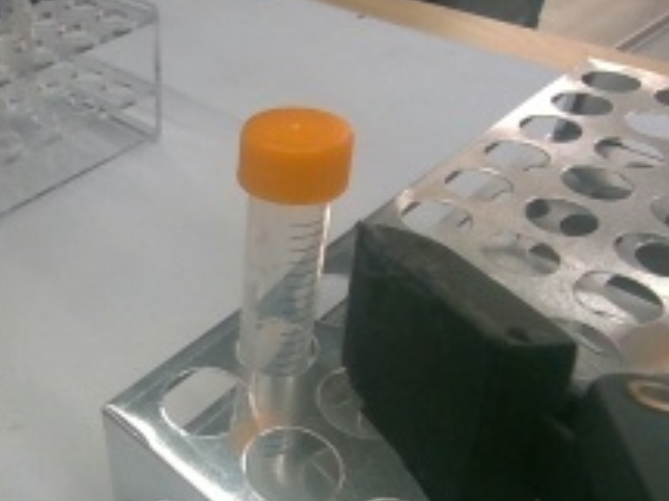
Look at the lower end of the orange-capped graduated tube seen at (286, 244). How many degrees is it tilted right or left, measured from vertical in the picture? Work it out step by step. Ends: lower (272, 374); upper (299, 109)
Result: left by 6 degrees
